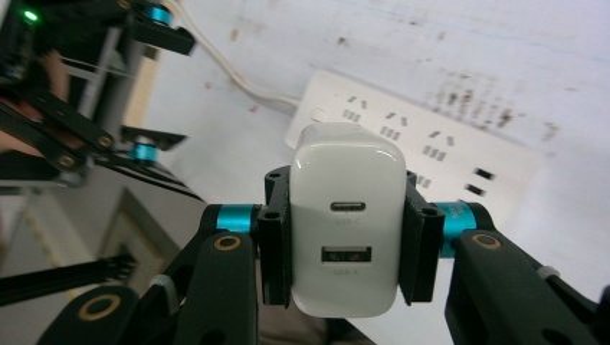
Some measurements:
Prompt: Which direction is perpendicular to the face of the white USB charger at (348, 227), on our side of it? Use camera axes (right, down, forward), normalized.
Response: [-0.02, 0.24, -0.97]

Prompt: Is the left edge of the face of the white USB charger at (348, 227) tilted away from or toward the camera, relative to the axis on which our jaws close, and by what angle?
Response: 2 degrees away

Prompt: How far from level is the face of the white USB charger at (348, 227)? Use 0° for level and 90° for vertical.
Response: 33 degrees

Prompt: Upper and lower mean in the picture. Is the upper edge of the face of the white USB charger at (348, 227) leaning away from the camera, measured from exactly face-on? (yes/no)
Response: no

